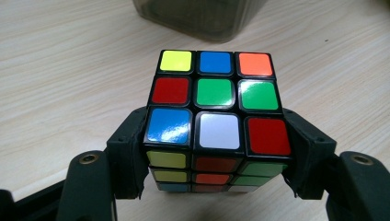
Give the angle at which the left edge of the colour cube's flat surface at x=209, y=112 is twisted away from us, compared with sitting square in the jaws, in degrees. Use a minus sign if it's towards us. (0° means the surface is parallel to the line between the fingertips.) -1
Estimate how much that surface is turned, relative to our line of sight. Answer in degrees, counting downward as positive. -33
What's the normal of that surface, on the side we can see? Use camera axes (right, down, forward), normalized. [0.01, -0.55, -0.84]
